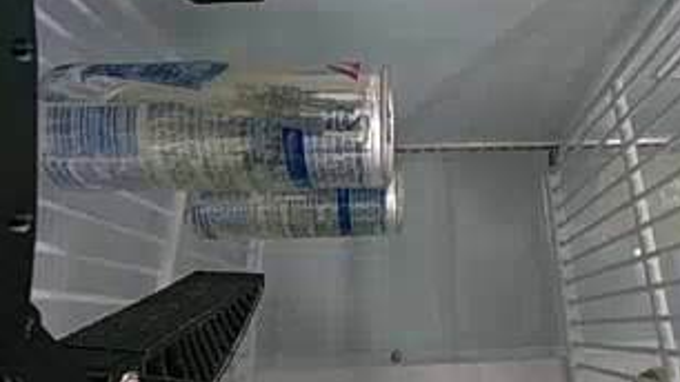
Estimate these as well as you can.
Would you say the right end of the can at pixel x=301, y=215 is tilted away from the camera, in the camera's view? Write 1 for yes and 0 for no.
0
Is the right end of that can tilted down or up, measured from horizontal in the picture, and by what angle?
Up by 2 degrees.
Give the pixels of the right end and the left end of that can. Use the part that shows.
x=403, y=211 and x=187, y=219
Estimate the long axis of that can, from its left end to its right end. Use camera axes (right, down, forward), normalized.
(0.99, -0.02, -0.17)
